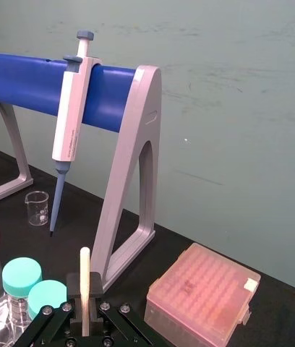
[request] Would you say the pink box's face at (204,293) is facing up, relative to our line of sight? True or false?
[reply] True.
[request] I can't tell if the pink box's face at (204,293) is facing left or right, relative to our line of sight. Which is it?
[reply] Right.
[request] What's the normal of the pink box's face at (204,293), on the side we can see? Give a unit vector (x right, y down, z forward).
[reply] x=0.15, y=-0.87, z=-0.47
